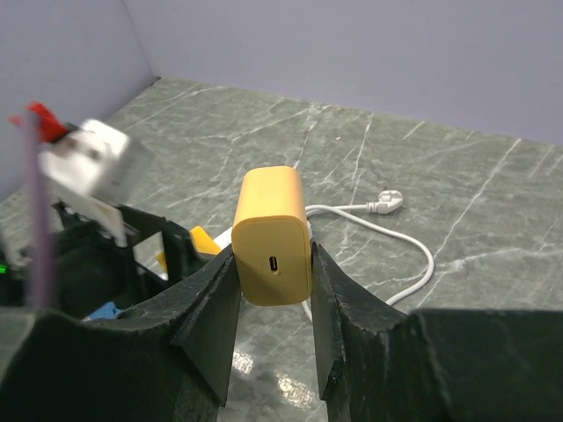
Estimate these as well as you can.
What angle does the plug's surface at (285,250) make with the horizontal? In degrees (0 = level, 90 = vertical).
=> 69°.
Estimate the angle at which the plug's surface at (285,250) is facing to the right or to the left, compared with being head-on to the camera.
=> Right by 2°.
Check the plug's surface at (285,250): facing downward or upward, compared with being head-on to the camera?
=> Down.
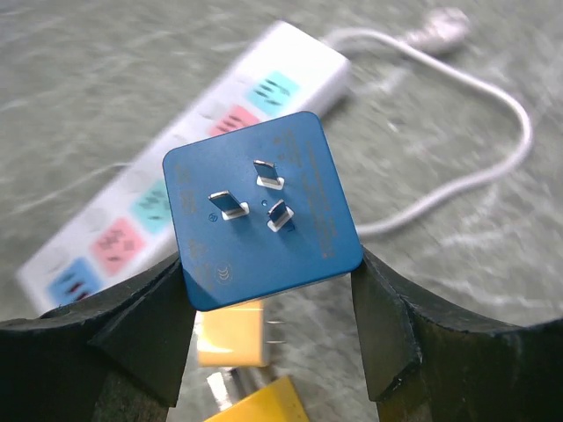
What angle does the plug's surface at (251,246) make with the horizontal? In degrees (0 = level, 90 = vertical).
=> 7°.
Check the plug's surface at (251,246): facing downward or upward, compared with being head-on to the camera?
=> Up.
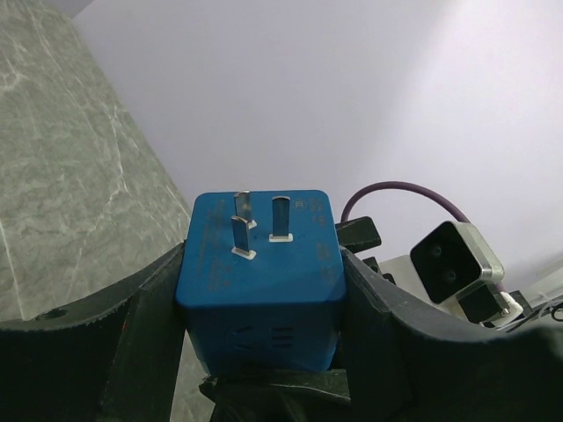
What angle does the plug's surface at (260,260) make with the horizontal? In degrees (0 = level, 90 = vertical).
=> 61°.
